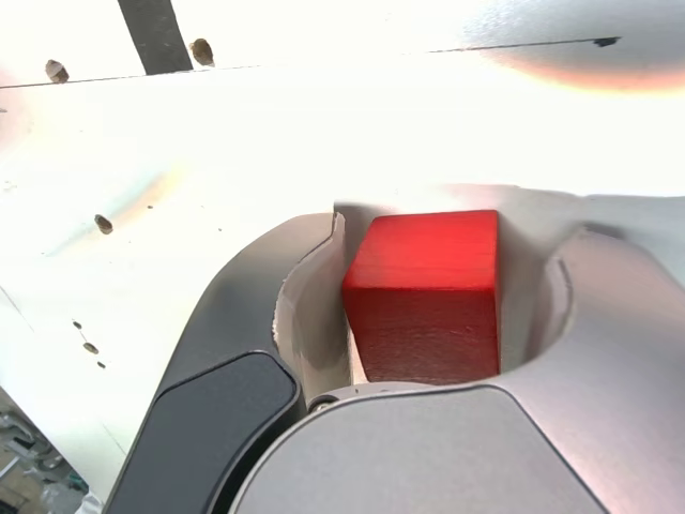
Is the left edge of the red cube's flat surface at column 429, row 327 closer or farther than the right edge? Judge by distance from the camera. farther
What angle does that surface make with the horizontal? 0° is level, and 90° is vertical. 5 degrees
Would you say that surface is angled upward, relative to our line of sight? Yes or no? no
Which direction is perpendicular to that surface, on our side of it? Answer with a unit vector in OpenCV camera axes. x=-0.27, y=0.50, z=-0.82
